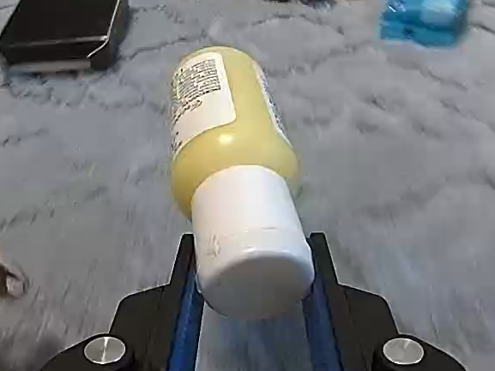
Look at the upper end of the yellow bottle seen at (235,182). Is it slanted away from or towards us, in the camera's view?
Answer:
Away.
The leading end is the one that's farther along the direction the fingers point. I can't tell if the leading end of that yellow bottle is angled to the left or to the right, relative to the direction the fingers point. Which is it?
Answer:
Left.
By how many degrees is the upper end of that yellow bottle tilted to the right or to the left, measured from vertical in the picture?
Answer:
12° left.
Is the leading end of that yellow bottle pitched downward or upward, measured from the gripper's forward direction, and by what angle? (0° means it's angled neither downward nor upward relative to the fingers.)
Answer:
26° up.
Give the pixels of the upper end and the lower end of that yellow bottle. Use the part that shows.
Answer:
(206,47) and (265,317)
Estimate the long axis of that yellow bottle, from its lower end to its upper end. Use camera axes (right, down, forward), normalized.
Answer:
x=-0.17, y=-0.73, z=0.66
